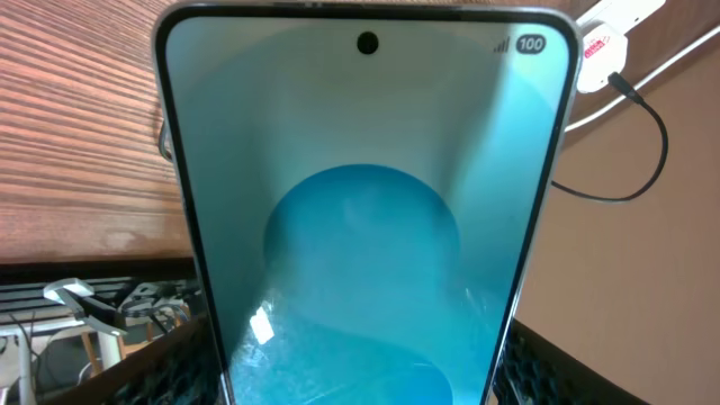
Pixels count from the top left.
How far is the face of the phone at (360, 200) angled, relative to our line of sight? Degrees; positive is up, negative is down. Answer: -24
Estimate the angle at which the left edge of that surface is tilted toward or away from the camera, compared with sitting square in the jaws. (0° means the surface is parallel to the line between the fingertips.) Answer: Toward by 1 degree.
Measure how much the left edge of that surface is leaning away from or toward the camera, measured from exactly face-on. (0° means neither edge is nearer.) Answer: Toward by 1 degree.
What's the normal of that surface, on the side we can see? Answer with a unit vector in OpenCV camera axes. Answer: (0.01, 0.41, -0.91)
